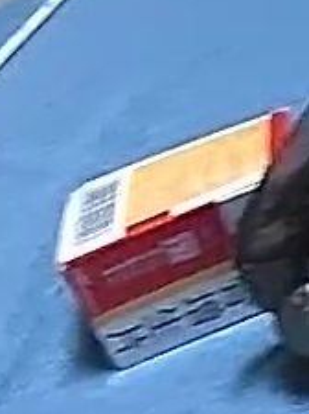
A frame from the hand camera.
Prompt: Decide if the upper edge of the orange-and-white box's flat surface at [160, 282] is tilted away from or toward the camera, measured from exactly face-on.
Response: Toward.

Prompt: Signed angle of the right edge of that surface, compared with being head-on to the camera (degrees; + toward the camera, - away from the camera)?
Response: 2

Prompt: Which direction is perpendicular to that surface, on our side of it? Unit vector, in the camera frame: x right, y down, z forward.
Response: [-0.05, 0.52, -0.85]

